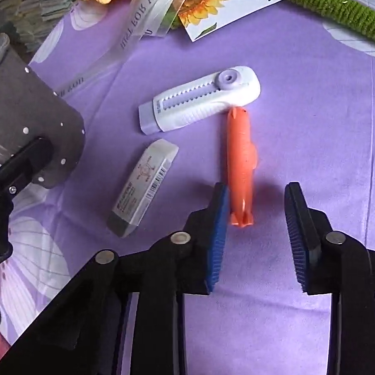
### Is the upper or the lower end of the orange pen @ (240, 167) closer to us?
The lower end

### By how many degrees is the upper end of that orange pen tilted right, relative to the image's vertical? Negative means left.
-2

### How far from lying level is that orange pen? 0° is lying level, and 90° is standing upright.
3°

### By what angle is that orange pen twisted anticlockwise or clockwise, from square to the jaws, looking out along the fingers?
Anticlockwise by 4°

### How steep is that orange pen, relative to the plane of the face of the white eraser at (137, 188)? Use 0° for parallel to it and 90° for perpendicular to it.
3°

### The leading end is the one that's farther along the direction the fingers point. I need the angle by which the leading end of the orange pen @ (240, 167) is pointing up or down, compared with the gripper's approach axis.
Up by 50°

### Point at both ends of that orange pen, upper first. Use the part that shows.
(239, 107) and (242, 227)

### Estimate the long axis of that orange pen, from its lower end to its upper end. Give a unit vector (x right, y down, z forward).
x=0.03, y=-0.98, z=0.19

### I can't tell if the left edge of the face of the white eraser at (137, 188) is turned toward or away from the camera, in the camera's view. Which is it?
Away from the camera

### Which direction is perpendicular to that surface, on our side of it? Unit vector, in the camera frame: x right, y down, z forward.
x=-0.30, y=-0.24, z=-0.92

